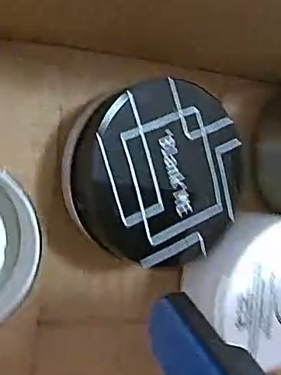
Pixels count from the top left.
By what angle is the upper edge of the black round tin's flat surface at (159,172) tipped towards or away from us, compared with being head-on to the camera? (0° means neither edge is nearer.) Towards by 1 degree.
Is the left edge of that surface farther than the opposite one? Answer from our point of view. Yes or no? No.
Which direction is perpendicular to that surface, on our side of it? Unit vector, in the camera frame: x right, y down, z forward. (0.45, 0.05, -0.89)
